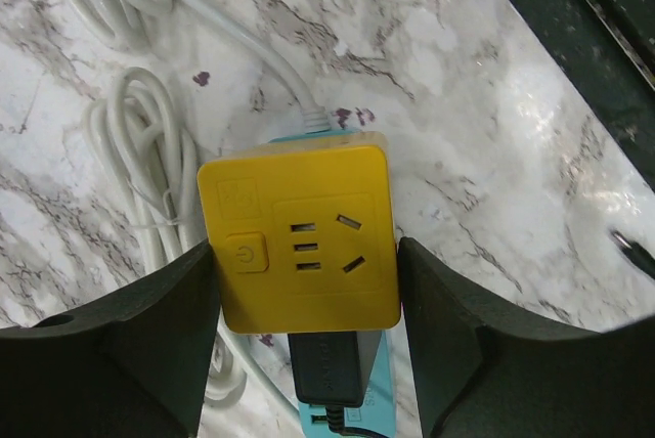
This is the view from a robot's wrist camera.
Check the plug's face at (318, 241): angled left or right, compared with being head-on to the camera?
Left
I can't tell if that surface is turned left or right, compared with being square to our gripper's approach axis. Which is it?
Left
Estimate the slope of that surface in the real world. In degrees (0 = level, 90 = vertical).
2°
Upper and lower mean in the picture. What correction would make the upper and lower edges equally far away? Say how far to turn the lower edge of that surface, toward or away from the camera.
Turn it 18° toward the camera
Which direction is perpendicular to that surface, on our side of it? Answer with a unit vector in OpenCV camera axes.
x=-0.15, y=0.25, z=-0.96
